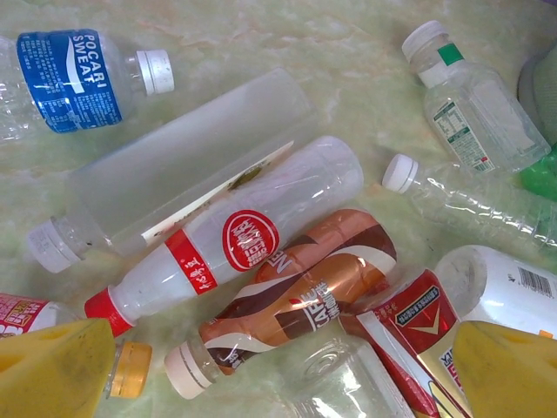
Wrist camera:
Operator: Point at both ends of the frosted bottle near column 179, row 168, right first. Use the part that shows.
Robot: column 305, row 92 and column 34, row 256
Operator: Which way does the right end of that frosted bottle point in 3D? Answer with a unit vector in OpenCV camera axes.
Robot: (0.74, -0.56, 0.38)
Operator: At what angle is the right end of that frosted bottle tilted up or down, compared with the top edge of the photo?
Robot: 31° up
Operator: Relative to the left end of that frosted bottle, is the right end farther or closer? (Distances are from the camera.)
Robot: farther
